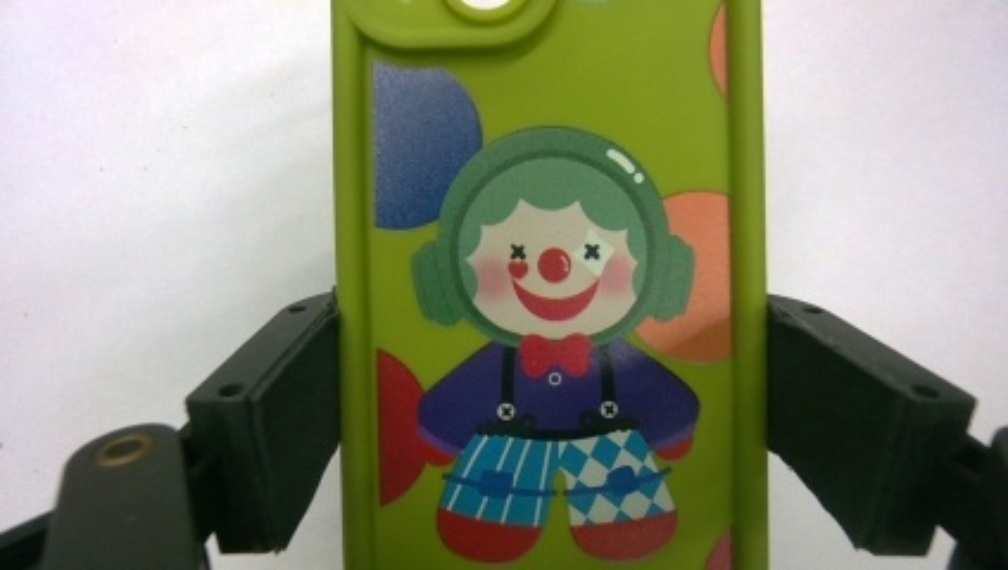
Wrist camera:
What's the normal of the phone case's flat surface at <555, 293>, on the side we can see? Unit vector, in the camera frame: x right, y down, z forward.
x=0.01, y=0.02, z=-1.00
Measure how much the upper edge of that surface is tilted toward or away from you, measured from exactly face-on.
2 degrees toward me.
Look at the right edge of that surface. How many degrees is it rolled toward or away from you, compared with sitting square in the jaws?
0 degrees.
